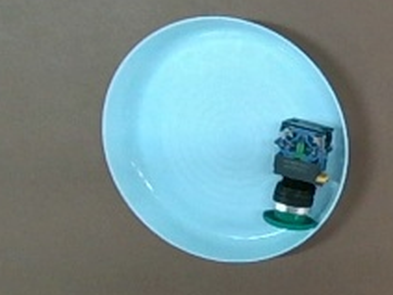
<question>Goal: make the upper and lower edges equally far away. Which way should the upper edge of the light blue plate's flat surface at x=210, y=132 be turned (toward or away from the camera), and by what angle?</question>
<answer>Turn it 10 degrees away from the camera.</answer>
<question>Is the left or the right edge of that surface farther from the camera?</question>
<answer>Left.</answer>
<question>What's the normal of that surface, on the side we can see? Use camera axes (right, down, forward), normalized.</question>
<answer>(-0.45, 0.17, -0.88)</answer>
